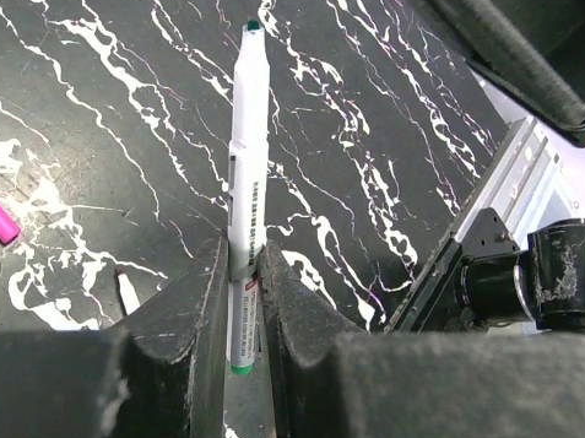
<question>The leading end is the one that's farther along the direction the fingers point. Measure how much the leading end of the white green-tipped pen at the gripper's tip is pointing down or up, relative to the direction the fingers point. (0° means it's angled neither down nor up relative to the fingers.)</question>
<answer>up by 72°</answer>
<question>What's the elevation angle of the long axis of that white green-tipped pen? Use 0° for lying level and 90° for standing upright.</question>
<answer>41°</answer>
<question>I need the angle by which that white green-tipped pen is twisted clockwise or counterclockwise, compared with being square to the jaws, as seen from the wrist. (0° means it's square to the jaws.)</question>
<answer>clockwise by 2°</answer>
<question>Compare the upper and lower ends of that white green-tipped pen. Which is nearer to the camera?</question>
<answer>the upper end</answer>
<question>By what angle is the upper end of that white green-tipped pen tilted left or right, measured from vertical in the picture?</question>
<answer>right by 2°</answer>
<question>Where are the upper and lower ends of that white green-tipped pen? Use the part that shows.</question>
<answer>(x=254, y=21) and (x=240, y=373)</answer>
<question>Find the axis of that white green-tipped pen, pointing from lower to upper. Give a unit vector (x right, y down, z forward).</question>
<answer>[0.08, -0.82, -0.57]</answer>
